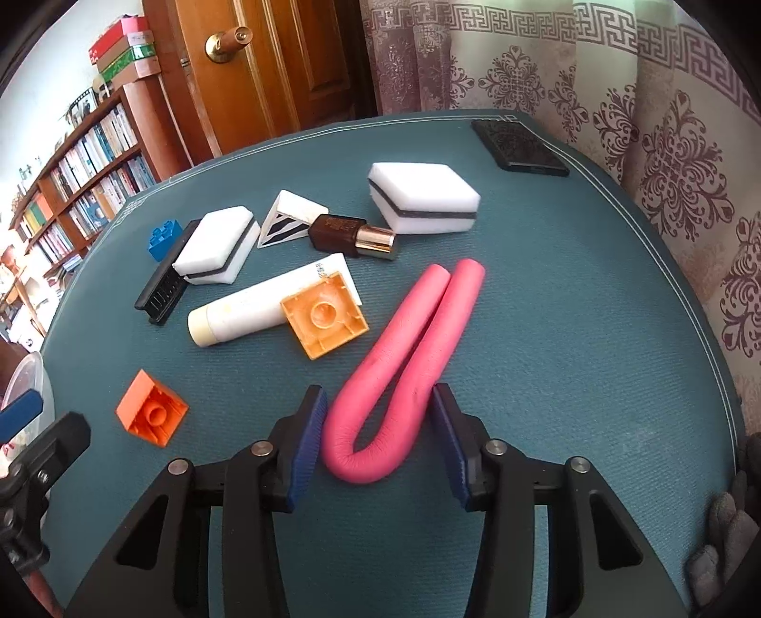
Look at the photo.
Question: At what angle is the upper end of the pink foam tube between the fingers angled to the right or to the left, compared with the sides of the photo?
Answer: 31° to the right

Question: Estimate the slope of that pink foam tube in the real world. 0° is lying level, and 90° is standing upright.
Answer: 5°

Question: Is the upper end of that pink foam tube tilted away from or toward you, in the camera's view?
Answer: away from me

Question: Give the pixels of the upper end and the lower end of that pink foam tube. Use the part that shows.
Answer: column 467, row 256 and column 335, row 475

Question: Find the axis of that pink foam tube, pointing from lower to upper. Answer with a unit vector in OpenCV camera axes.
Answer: [0.52, -0.76, 0.39]

